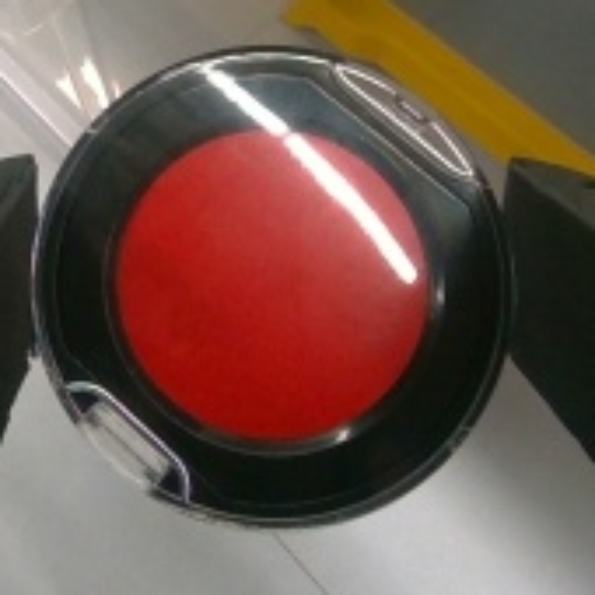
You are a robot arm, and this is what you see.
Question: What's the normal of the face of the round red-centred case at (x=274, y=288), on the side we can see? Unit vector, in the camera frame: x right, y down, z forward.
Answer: (0.09, -0.04, -1.00)

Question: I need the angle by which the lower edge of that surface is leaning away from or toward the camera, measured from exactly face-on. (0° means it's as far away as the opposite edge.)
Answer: Toward by 3 deg

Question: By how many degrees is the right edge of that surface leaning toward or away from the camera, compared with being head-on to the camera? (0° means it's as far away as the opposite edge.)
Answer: Away by 3 deg

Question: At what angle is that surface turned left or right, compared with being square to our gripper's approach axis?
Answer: Left by 3 deg

